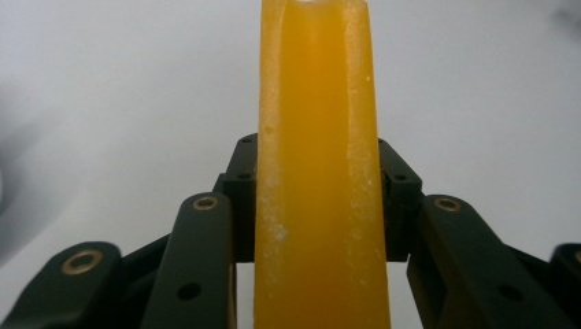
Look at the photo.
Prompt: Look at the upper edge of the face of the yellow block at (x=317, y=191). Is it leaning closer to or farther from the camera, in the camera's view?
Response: farther

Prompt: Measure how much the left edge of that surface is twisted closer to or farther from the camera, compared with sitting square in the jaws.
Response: 1 deg farther

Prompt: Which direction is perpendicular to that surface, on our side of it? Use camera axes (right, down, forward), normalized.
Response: x=-0.01, y=-0.27, z=-0.96

